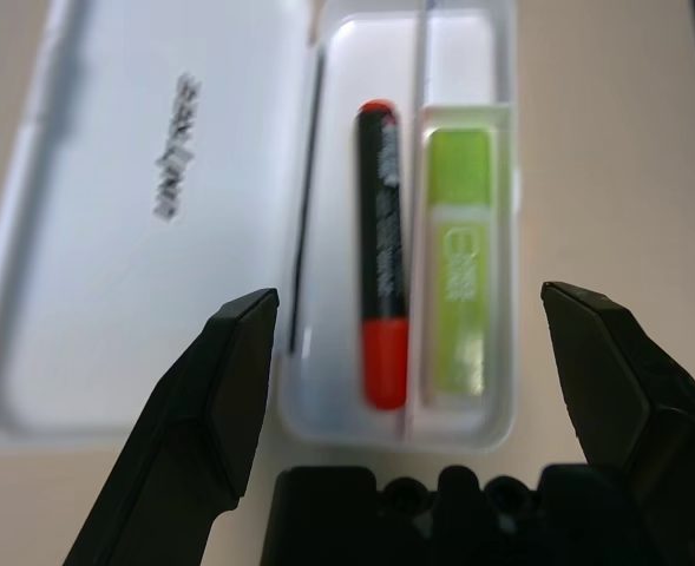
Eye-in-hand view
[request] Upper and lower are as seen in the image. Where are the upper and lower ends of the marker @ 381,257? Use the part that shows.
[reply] 373,100 and 389,409
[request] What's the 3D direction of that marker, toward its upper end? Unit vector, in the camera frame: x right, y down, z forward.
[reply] (-0.03, -0.97, 0.24)
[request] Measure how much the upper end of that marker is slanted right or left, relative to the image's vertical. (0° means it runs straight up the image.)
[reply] Left by 3°.
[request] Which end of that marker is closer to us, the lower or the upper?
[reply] The lower end.
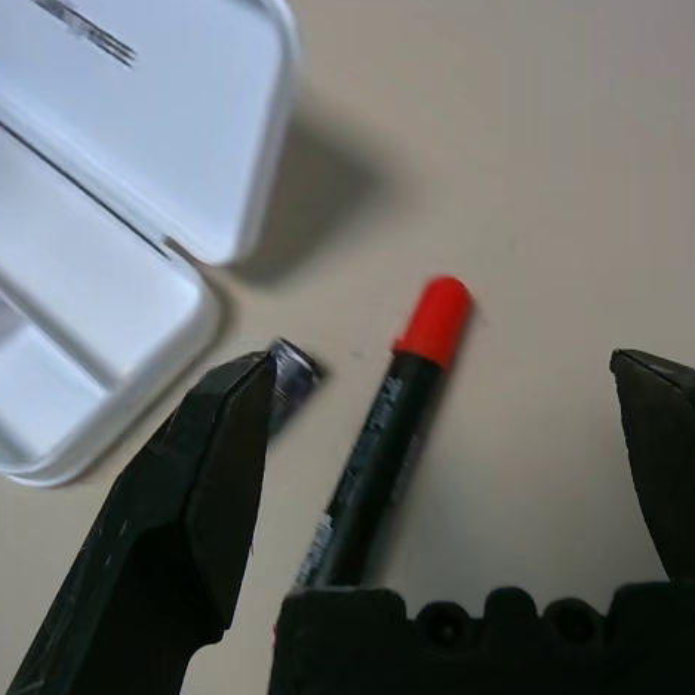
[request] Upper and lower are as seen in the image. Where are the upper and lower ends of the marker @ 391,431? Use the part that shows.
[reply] 456,279 and 320,596
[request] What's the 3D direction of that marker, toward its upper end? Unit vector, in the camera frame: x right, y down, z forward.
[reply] (0.41, -0.85, 0.33)
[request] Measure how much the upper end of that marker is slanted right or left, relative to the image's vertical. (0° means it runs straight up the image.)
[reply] Right by 23°.
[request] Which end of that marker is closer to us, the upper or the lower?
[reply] The lower end.
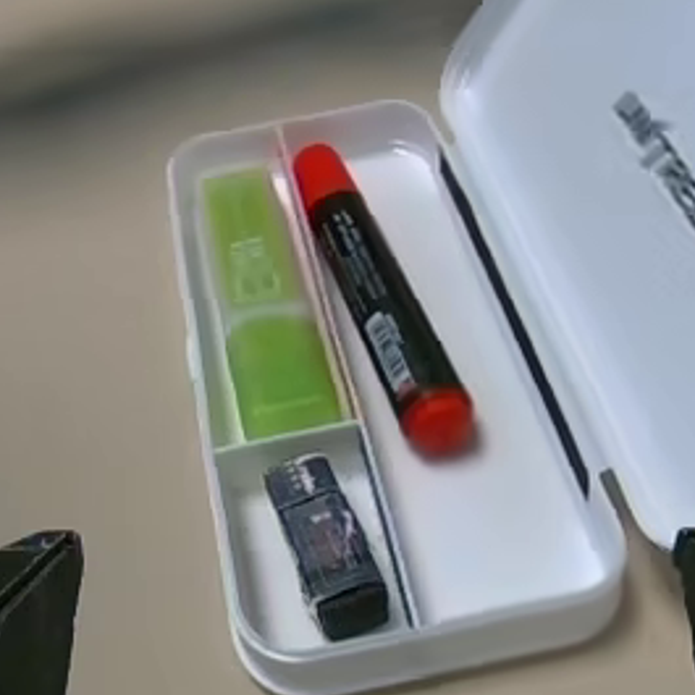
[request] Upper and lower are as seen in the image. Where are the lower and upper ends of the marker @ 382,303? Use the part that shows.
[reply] 454,454 and 306,147
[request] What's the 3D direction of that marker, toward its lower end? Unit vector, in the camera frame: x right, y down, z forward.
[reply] (0.28, 0.65, -0.71)
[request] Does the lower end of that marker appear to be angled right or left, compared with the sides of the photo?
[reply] Right.
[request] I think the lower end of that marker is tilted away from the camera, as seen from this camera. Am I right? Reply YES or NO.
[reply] NO
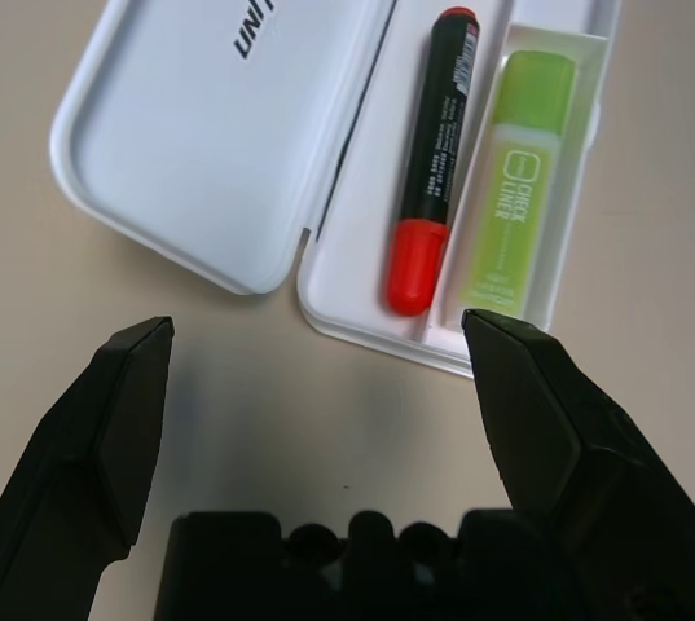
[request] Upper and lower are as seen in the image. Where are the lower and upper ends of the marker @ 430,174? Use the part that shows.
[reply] 406,316 and 459,7
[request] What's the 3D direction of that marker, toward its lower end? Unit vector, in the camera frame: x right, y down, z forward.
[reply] (-0.19, 0.95, -0.24)
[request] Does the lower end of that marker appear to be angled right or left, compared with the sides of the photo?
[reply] Left.
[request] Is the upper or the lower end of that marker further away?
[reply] The upper end.
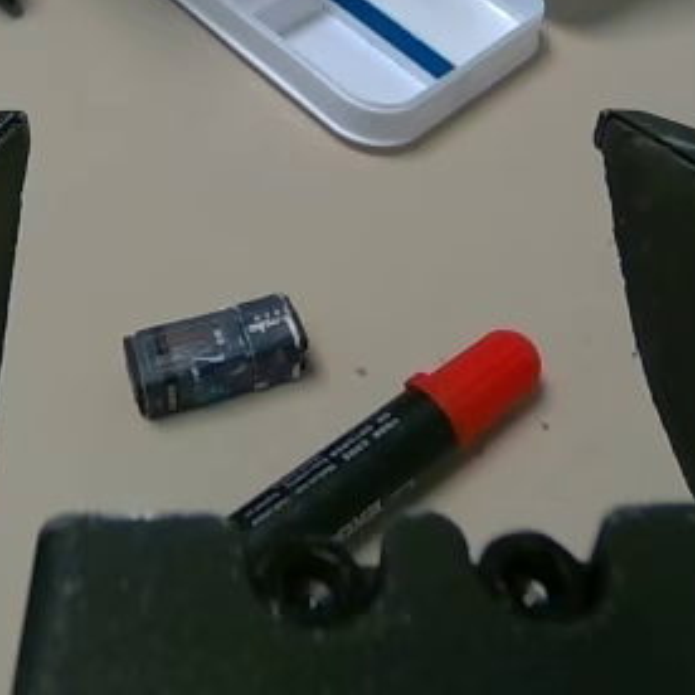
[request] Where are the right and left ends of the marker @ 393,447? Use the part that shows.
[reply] 534,346 and 248,550
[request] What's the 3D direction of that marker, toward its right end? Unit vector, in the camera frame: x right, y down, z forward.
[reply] (0.77, -0.49, 0.41)
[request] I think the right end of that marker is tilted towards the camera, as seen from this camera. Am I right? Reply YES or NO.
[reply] NO
